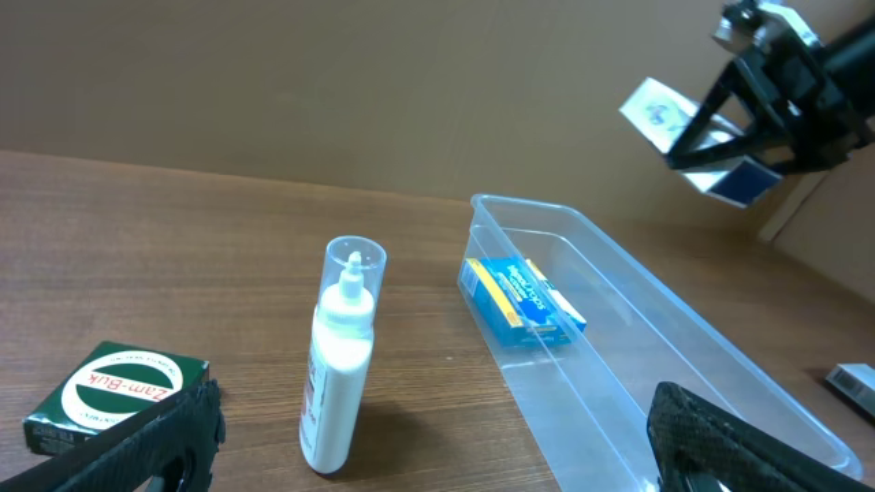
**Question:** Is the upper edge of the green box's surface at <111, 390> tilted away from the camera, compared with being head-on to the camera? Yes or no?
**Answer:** Yes.

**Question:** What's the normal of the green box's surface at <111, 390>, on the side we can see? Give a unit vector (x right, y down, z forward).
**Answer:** (0.26, -0.83, -0.48)

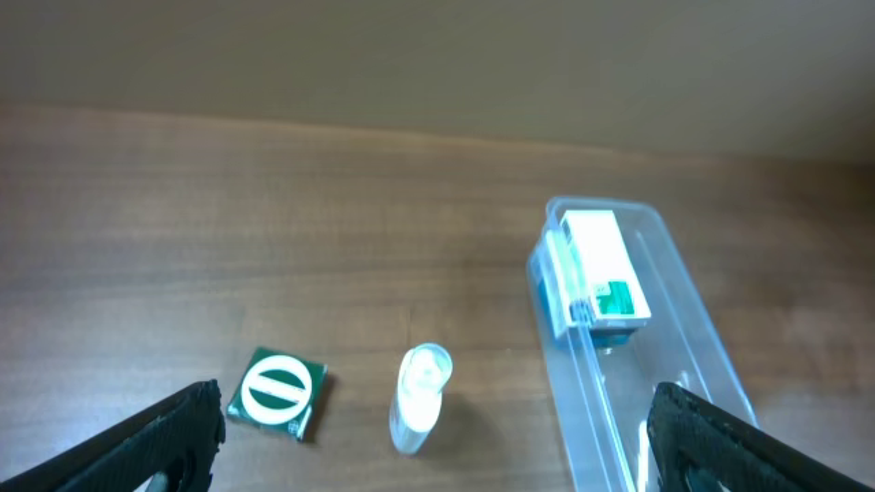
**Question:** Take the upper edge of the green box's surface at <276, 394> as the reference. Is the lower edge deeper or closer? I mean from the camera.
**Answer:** Closer.

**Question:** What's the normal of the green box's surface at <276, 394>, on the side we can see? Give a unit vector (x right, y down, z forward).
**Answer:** (0.17, -0.57, -0.80)

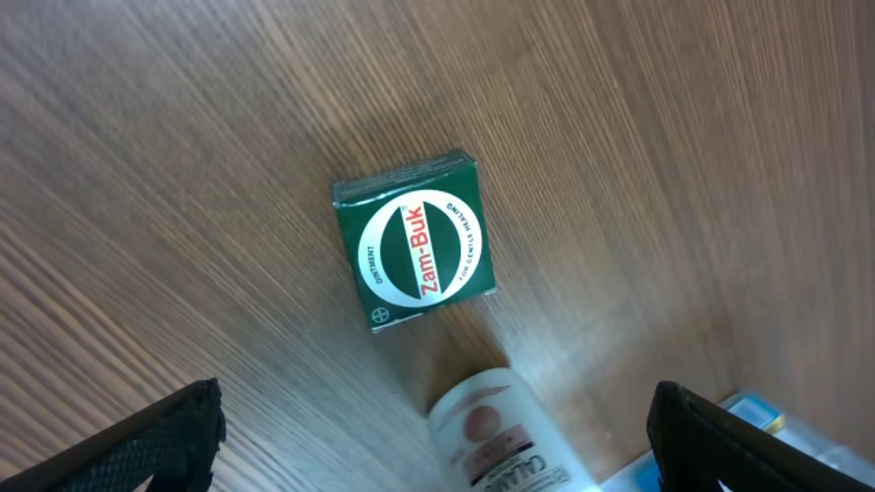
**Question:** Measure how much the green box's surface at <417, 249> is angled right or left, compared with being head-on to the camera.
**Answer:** Right by 15 degrees.

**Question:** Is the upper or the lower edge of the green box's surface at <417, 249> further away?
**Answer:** Lower.

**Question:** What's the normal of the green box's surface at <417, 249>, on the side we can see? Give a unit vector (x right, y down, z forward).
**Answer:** (0.28, 0.36, -0.89)

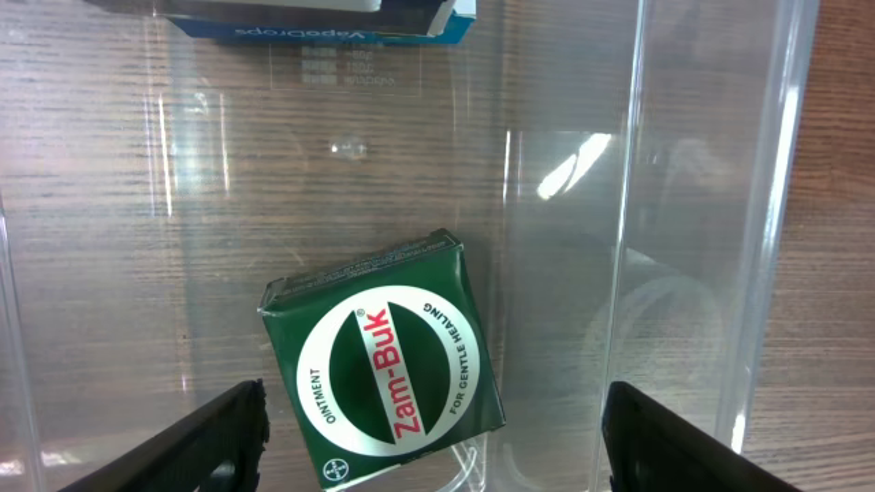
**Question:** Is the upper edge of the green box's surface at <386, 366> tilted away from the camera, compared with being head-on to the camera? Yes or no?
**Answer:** No.

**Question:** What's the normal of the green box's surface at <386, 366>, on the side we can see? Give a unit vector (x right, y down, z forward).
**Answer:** (0.15, 0.17, -0.97)

